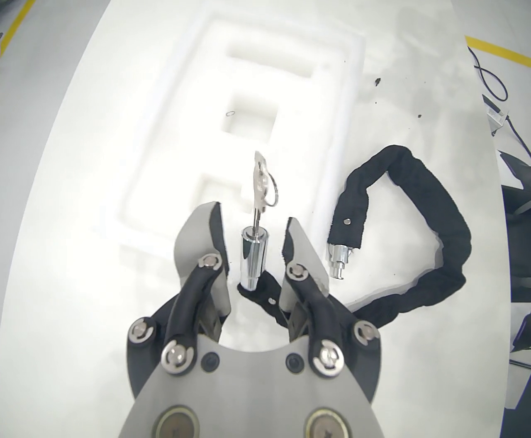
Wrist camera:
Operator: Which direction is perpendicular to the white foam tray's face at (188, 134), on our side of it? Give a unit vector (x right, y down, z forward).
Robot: x=0.09, y=-0.20, z=-0.98
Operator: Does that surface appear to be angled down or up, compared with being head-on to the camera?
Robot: up
